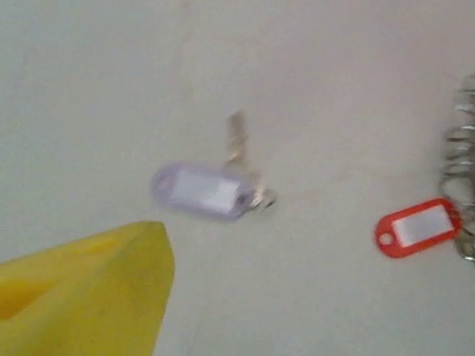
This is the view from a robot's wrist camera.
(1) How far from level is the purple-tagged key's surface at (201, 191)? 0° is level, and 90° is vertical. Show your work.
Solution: Normal (right, down, forward): [-0.03, -0.32, -0.95]
Up: [-0.02, -0.32, -0.95]
Result: 0°
